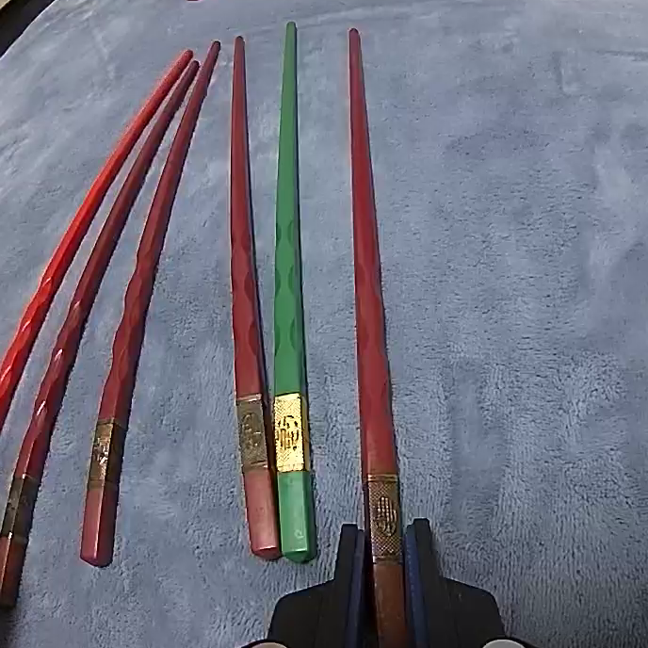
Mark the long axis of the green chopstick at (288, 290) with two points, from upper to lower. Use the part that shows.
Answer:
(291, 22) and (300, 562)
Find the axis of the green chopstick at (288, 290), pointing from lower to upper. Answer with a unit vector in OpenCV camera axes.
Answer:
x=-0.05, y=-0.81, z=0.59
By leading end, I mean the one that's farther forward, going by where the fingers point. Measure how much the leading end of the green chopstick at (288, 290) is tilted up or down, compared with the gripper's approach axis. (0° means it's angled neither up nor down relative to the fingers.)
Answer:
Up by 47°.
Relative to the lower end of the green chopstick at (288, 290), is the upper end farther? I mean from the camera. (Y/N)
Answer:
Y
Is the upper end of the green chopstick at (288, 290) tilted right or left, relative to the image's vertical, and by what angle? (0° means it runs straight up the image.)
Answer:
Left by 1°.
